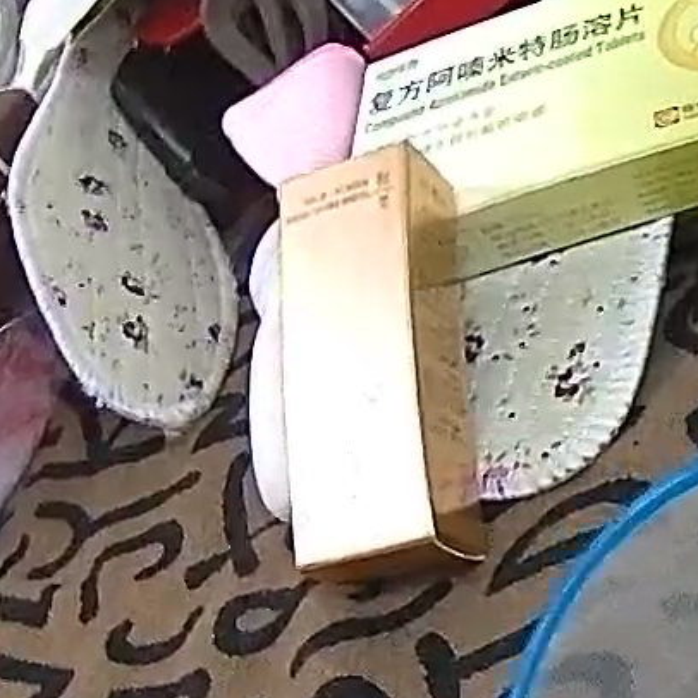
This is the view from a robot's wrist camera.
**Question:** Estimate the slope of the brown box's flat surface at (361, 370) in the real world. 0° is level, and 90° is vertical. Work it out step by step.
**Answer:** Normal (right, down, forward): [-0.51, -0.27, -0.81]
Up: [-0.44, -0.77, -0.46]
Result: 36°

